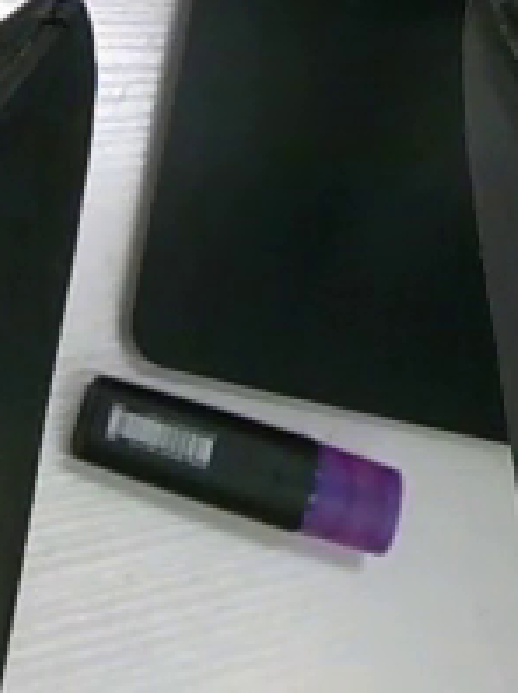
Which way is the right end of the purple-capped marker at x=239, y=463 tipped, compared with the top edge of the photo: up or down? Down
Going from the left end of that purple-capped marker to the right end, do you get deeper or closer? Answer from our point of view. Deeper
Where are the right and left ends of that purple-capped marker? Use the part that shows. x=400, y=515 and x=80, y=411
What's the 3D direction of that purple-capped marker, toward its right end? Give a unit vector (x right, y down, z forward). (0.88, 0.30, 0.36)
